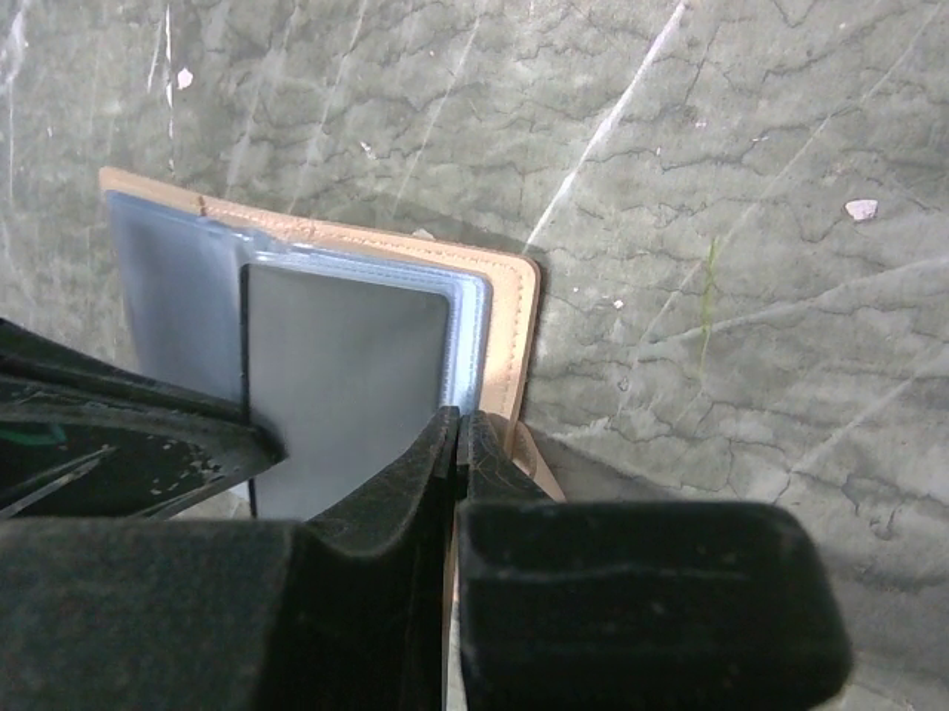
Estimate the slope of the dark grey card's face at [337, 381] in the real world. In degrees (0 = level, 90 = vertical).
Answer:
8 degrees.
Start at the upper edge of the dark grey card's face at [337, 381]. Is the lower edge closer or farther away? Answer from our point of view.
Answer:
Farther away.
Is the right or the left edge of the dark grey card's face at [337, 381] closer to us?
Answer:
Right.
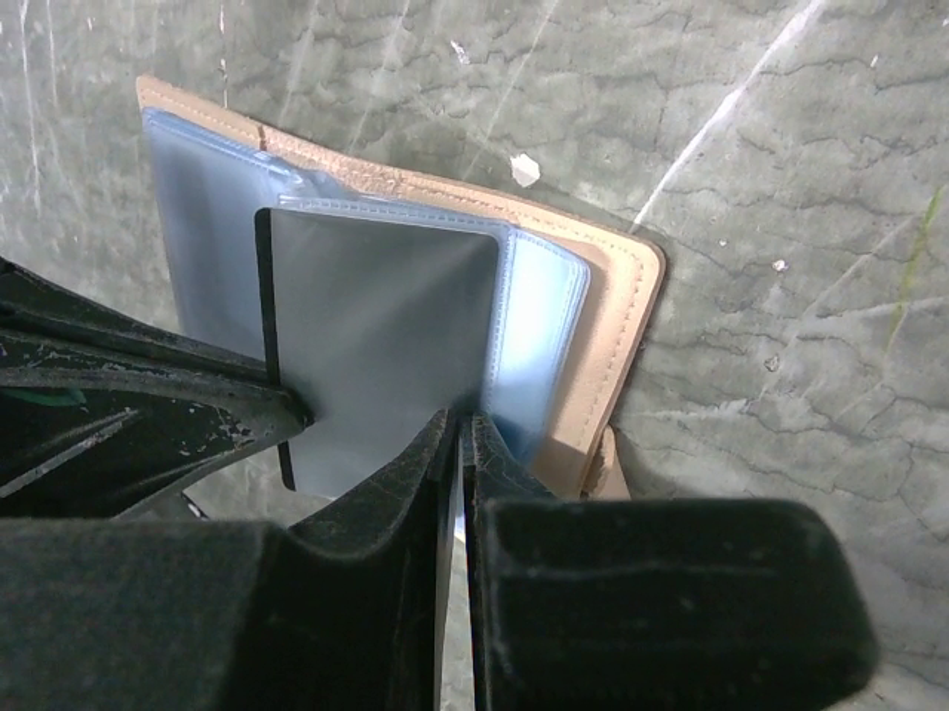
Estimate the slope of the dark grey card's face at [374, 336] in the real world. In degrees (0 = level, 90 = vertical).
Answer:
27 degrees.
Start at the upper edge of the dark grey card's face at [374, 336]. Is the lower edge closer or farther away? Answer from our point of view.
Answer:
Farther away.
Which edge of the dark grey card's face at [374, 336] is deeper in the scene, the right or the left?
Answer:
Left.
